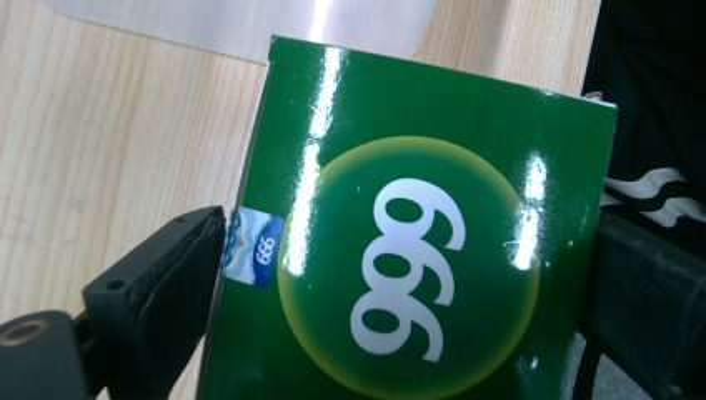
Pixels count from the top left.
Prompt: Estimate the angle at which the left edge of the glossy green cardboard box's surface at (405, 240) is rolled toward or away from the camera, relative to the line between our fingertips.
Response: Toward by 1 deg

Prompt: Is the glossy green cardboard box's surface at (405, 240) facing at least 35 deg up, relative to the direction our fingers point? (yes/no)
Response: No

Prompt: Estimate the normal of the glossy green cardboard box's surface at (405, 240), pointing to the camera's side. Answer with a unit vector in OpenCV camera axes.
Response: (0.02, -0.05, -1.00)

